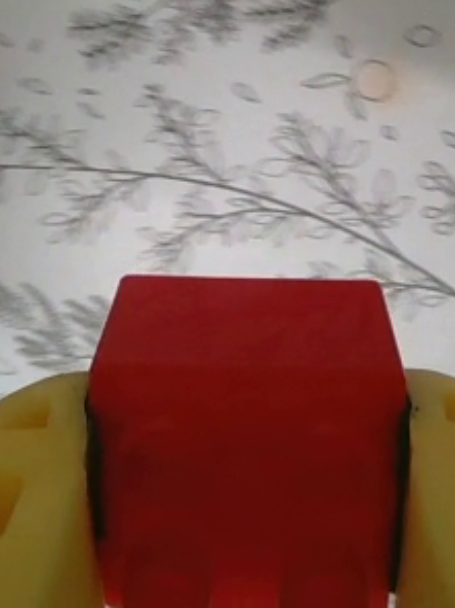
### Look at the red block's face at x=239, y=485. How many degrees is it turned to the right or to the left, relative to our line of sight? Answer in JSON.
{"direction": "left", "degrees": 1}

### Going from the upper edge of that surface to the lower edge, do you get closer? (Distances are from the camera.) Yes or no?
No.

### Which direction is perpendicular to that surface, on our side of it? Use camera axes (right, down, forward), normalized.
(-0.03, 0.36, -0.93)

